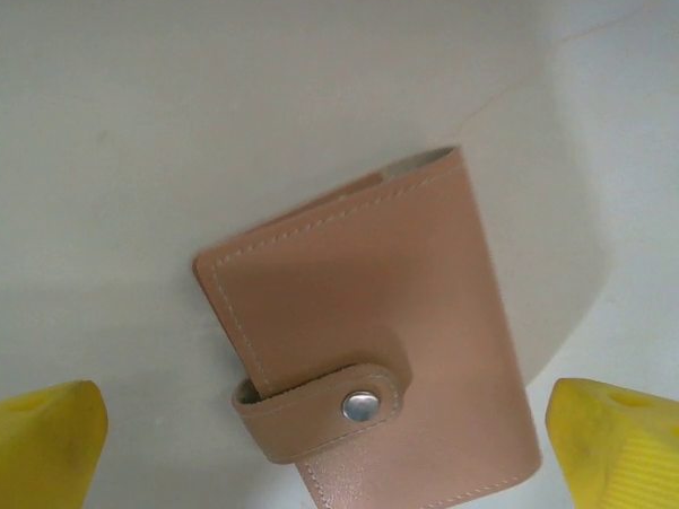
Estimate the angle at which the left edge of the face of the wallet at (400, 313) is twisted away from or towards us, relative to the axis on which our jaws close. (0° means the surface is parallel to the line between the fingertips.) 6° towards
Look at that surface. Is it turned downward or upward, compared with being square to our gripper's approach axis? up
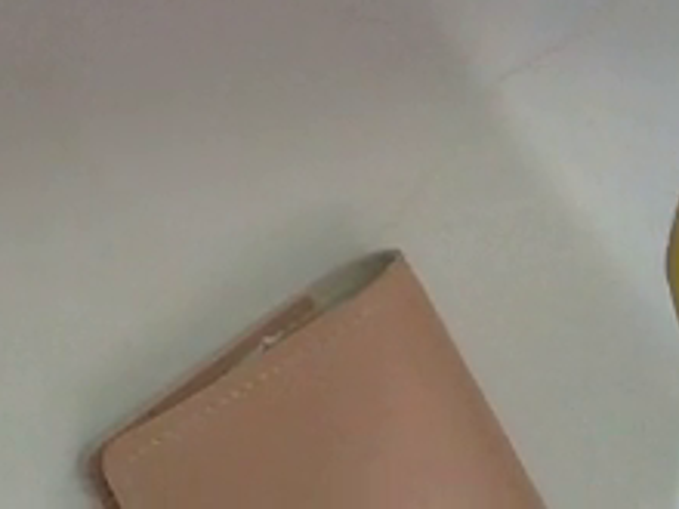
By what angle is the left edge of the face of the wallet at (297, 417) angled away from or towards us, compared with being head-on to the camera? 15° towards
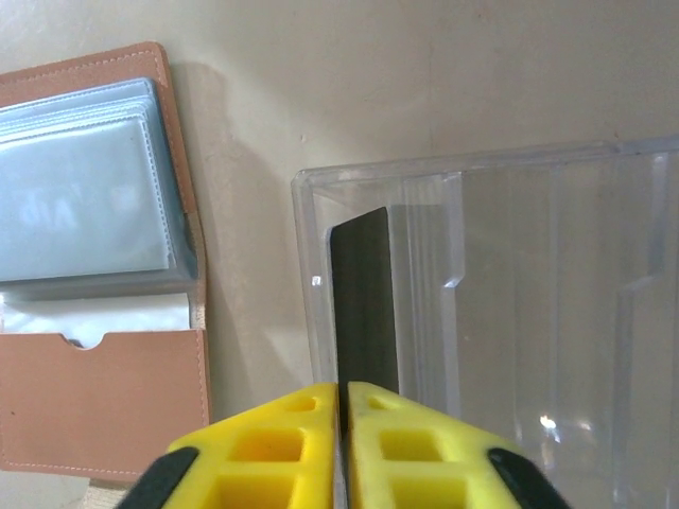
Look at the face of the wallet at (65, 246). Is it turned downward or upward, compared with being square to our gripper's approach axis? up
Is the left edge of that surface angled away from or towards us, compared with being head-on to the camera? away
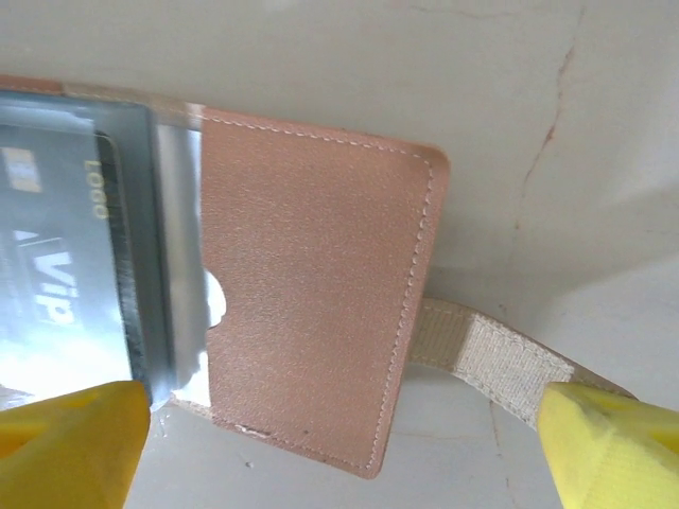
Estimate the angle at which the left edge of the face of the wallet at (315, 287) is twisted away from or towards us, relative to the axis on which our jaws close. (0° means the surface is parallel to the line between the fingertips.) 13° away
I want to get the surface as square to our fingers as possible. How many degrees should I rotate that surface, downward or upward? turn it 4° down
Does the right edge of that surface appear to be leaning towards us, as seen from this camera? yep
